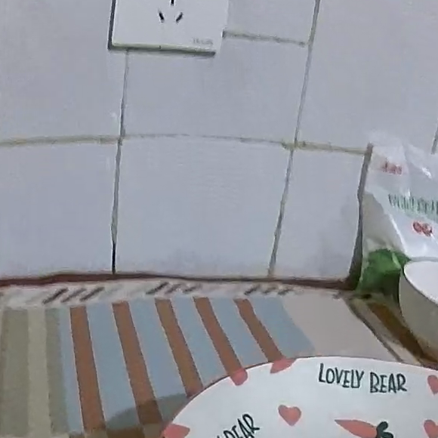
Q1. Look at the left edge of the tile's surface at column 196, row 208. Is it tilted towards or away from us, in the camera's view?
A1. Towards.

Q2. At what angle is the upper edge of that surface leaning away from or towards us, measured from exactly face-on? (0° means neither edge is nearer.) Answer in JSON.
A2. {"direction": "towards", "degrees": 19}

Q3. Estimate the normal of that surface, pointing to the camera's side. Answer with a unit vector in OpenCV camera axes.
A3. (0.27, 0.33, -0.91)

